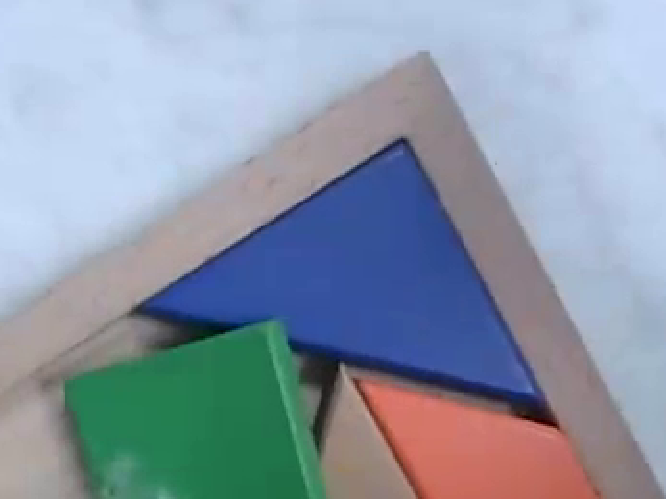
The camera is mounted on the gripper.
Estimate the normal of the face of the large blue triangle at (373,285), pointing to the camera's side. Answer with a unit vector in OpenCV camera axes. (0.17, -0.10, -0.98)
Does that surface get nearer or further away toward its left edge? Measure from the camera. nearer
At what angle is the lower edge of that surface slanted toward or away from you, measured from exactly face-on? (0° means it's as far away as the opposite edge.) 3° toward
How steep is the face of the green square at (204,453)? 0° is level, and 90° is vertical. 11°
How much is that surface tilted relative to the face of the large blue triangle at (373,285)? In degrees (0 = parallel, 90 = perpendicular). 11°
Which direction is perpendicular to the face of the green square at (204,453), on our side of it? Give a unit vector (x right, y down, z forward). (-0.02, -0.08, -1.00)
